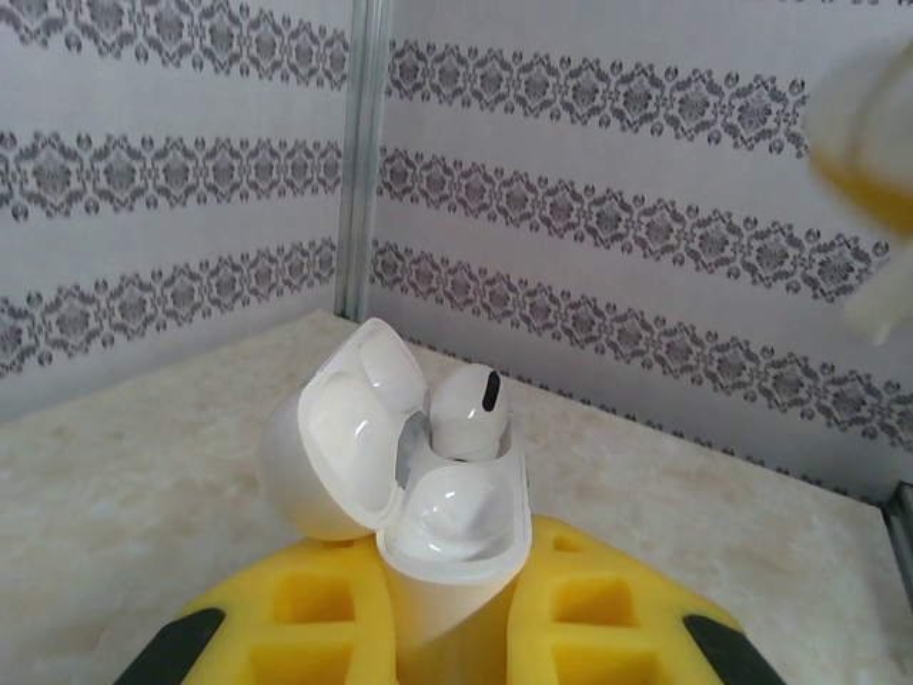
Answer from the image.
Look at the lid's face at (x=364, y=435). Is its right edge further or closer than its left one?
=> further
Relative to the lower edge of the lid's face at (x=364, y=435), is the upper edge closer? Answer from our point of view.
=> no
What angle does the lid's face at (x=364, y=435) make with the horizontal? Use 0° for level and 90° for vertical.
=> 48°
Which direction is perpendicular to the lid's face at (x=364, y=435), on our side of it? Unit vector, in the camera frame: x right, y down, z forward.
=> x=0.83, y=-0.52, z=-0.23
